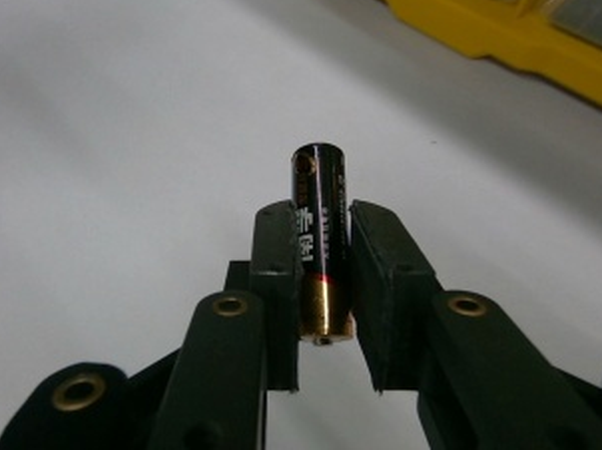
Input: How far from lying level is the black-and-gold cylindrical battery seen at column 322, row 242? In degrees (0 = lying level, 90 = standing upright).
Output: 17 deg
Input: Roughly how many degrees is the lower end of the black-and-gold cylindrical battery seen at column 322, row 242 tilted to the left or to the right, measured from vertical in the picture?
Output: 4 deg right
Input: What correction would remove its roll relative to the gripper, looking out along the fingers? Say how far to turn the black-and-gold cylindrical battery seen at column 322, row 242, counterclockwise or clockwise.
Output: turn it 3 deg CW
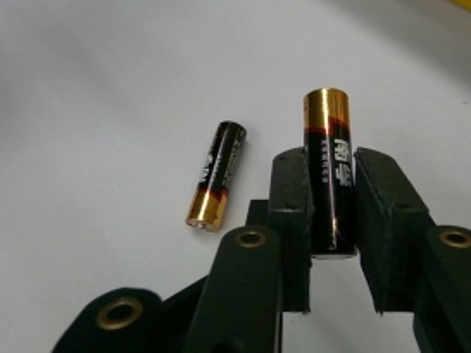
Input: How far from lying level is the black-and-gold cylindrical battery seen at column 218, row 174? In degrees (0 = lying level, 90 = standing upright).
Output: 3 deg
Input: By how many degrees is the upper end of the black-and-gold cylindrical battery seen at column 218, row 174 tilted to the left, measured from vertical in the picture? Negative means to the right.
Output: -17
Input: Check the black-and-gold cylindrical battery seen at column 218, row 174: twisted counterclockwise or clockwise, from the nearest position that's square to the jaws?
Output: CW
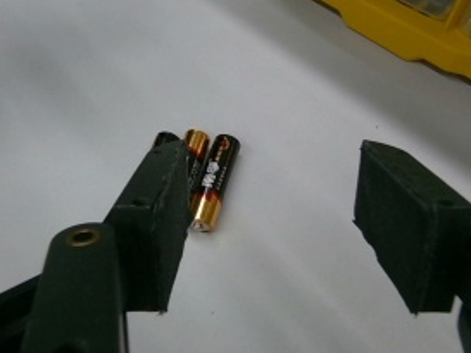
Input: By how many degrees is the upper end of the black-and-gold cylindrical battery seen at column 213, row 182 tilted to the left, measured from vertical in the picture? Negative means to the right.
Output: -17
